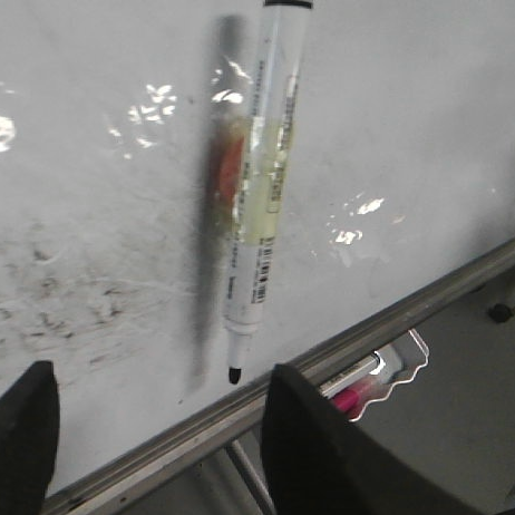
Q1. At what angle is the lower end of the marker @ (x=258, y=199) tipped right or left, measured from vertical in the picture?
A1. Left by 8 degrees

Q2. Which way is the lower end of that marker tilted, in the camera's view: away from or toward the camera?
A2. Away

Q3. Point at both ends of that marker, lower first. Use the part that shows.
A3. (x=233, y=384) and (x=286, y=0)

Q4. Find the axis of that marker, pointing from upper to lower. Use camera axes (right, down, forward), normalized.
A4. (-0.13, 0.96, 0.24)

